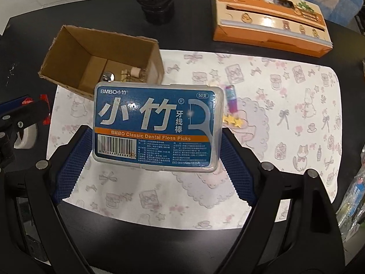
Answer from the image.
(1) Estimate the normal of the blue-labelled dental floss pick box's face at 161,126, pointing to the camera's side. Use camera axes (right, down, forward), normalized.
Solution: (0.02, 0.19, -0.98)
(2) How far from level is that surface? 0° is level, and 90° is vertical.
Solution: 10°.
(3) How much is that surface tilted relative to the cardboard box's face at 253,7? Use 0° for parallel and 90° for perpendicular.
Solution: 9°.
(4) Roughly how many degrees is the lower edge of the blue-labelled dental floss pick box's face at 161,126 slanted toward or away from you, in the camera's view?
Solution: 8° away from me.
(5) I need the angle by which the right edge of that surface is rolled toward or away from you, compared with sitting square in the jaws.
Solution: 8° toward me.
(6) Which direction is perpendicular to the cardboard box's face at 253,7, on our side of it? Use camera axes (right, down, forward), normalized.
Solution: (0.01, 0.04, -1.00)
